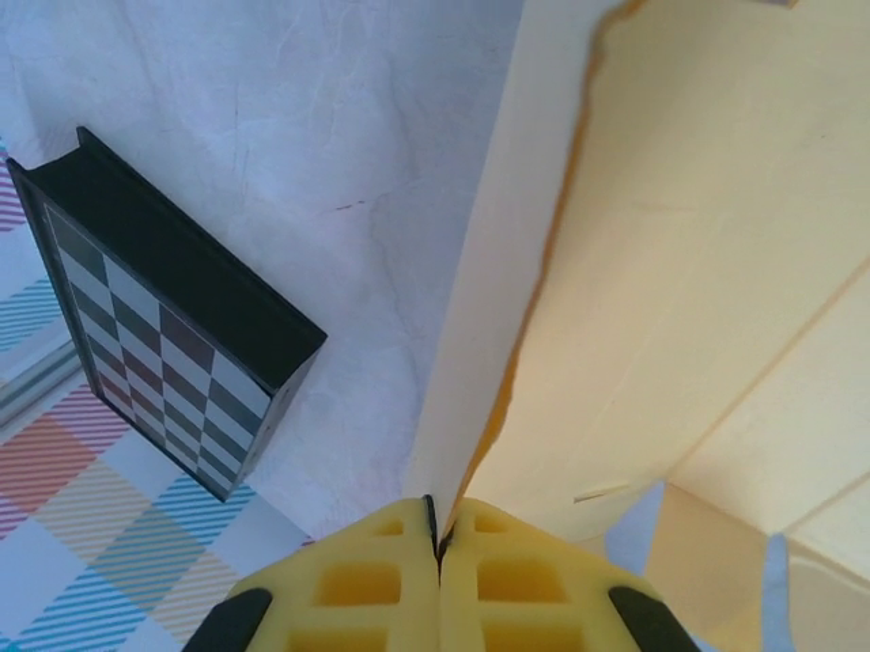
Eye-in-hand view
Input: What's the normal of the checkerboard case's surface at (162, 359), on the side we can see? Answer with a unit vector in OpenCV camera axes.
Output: [-0.51, 0.62, -0.59]
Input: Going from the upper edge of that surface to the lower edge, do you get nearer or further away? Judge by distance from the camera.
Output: further away
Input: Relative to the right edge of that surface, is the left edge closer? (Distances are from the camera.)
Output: no
